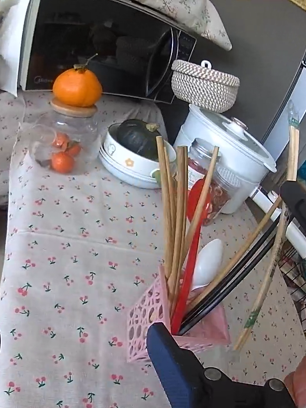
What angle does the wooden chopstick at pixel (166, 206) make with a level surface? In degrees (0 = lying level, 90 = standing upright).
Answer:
58°
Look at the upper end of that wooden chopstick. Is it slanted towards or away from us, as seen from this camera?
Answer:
towards us
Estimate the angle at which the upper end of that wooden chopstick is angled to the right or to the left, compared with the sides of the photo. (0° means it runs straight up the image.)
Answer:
to the left by 4°
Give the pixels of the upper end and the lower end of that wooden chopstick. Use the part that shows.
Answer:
(158, 136) and (168, 277)
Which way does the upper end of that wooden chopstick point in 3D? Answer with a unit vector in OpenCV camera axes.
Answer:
x=-0.08, y=-0.90, z=-0.44
